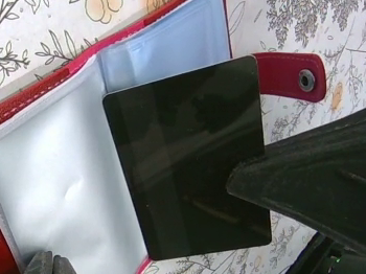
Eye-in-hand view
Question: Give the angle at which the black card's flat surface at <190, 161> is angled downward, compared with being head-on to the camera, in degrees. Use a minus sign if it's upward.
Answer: 28

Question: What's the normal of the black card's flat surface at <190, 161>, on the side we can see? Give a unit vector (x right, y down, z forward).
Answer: [0.08, 0.41, -0.91]

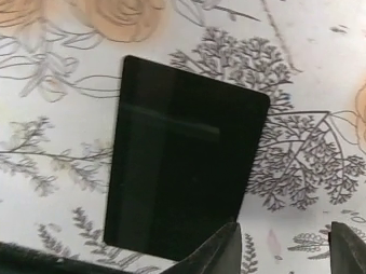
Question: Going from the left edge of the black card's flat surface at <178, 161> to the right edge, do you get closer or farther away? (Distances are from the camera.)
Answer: closer

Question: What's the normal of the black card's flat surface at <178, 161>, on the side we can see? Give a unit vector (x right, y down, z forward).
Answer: [-0.22, 0.40, -0.89]

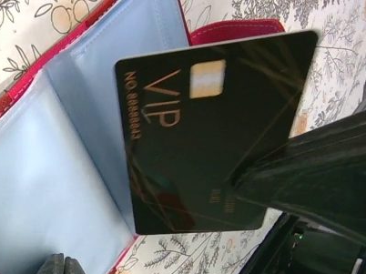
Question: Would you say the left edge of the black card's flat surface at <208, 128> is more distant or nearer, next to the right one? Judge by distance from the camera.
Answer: nearer

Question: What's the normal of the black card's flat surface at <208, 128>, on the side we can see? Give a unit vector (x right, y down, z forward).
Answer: [0.09, 0.63, -0.77]

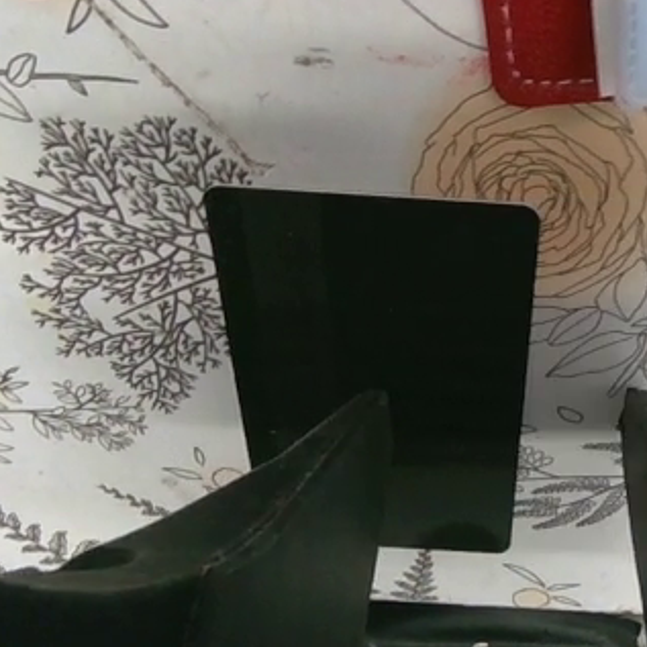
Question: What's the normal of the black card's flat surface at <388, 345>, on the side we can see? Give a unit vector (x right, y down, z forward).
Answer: [-0.21, 0.59, -0.78]

